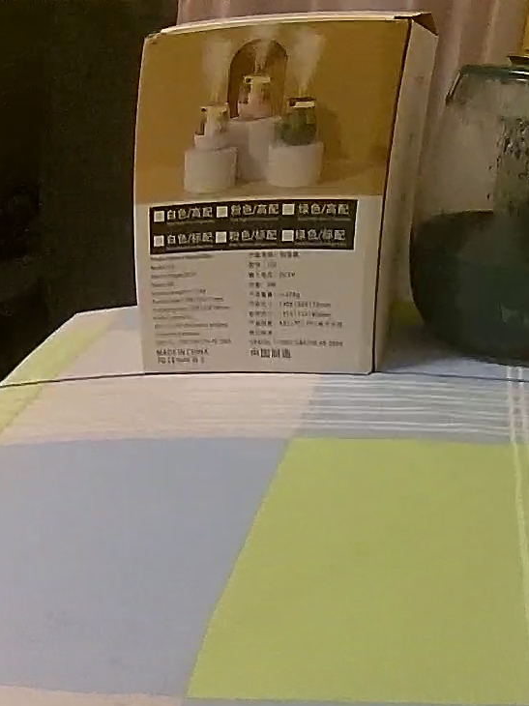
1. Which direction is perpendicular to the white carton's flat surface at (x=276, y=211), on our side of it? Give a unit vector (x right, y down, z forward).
(-0.28, 0.36, -0.89)
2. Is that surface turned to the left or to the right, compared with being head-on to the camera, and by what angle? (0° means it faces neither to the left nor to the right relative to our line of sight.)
17 degrees left
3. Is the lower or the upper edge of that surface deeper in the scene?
lower
